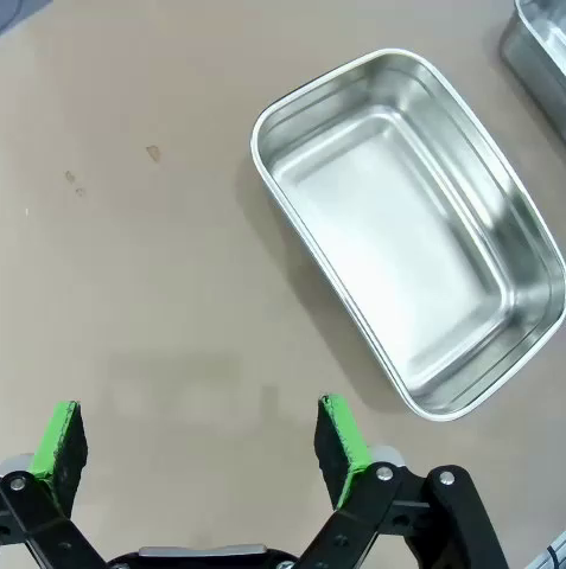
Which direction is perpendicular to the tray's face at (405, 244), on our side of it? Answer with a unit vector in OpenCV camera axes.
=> (0.06, -0.11, -0.99)
